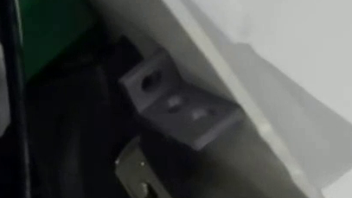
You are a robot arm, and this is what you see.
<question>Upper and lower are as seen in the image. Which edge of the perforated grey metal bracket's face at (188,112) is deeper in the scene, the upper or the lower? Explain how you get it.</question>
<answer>Normal (right, down, forward): [-0.26, -0.43, -0.87]
Result: upper</answer>
